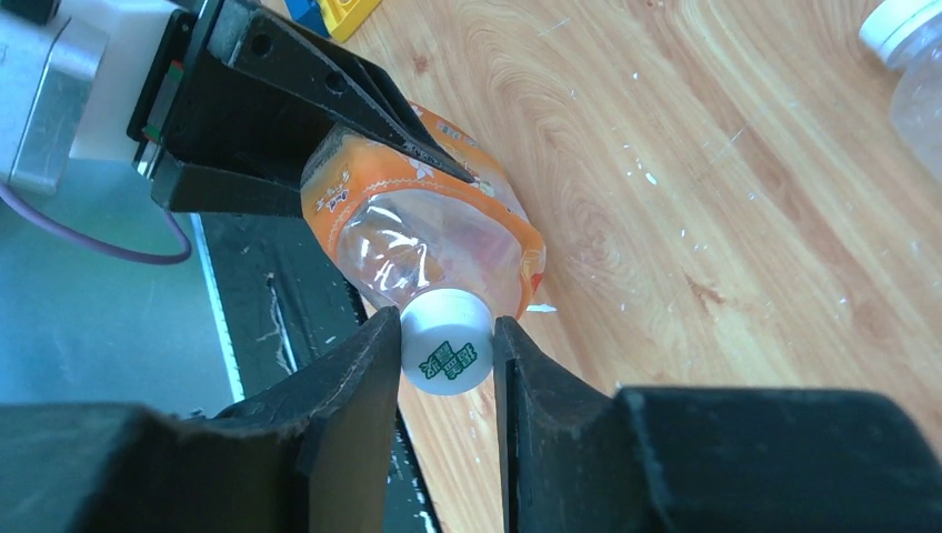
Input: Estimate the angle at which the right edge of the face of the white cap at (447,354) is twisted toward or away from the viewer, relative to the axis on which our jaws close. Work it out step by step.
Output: Normal (right, down, forward): (0.09, 0.35, -0.93)
Line between the fingertips: (1.00, -0.01, -0.01)
Result: 5 deg away.
